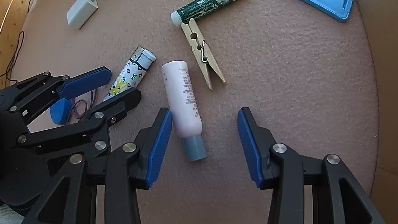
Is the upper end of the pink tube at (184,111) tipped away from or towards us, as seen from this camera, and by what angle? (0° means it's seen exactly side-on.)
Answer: 0 deg
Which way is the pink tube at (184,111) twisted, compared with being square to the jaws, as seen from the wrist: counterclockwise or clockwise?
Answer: counterclockwise
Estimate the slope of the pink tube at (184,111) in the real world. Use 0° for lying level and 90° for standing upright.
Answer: 7 deg
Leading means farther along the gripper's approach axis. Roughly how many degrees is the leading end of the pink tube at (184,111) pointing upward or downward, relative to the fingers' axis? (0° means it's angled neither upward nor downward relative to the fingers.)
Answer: upward by 62 deg
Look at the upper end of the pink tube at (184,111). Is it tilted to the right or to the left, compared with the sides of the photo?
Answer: to the left
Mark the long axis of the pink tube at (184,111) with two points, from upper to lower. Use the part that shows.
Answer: (172,60) and (197,160)
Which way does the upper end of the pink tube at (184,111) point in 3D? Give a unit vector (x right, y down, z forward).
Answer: [-0.25, -0.97, -0.02]
